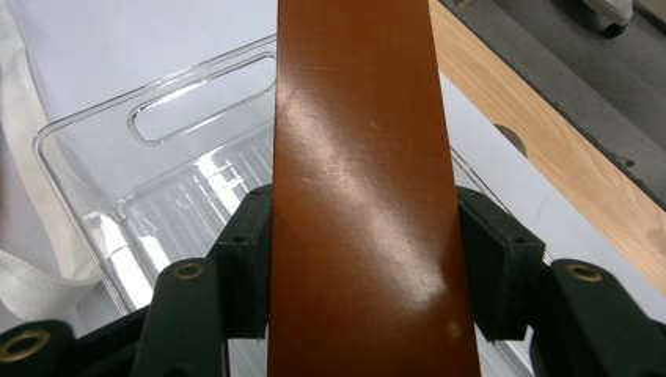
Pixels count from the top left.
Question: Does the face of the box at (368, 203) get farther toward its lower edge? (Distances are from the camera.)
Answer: No

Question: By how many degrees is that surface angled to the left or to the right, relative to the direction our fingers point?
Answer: Right by 2 degrees

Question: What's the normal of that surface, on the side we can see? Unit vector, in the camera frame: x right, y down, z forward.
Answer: [0.03, -0.26, -0.97]

